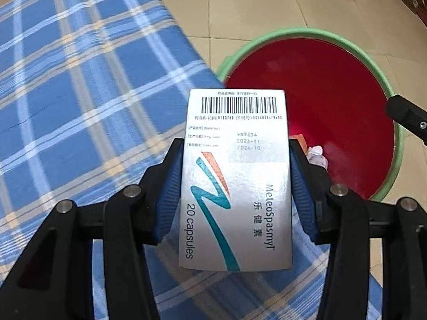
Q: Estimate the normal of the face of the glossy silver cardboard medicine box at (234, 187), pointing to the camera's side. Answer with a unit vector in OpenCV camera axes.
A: x=-0.03, y=-0.19, z=-0.98
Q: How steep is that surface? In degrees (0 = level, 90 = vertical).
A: 8°.
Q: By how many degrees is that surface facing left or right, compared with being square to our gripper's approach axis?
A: Right by 4°.
